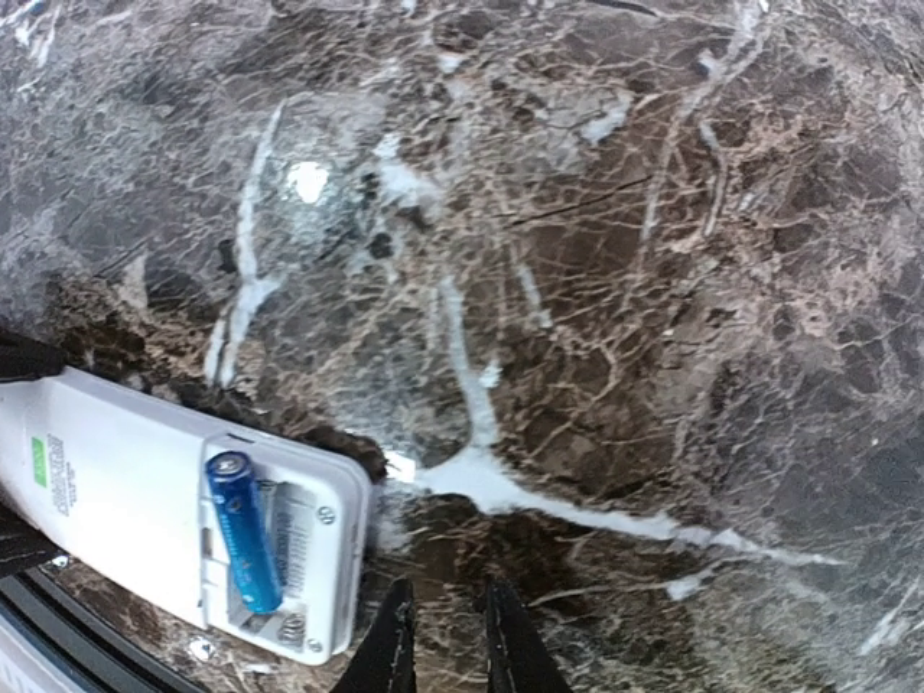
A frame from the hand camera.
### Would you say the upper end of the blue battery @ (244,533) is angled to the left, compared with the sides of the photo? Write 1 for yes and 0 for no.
1

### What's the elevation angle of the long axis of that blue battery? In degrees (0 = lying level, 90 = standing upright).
9 degrees

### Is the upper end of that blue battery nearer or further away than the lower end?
Nearer

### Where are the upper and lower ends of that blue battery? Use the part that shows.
(224,452) and (267,613)

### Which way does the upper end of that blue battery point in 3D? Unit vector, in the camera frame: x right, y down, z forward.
x=-0.04, y=-0.97, z=-0.22

